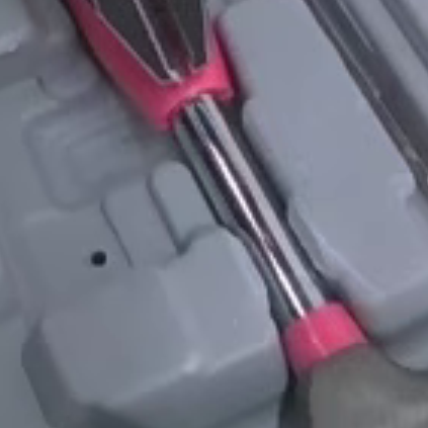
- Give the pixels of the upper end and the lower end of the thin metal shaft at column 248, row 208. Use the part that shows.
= column 187, row 104 and column 310, row 313
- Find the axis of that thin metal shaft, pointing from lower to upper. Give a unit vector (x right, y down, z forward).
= (-0.45, -0.79, 0.41)
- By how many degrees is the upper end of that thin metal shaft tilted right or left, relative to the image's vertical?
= Left by 31 deg.
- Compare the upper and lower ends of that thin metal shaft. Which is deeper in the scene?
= Upper.
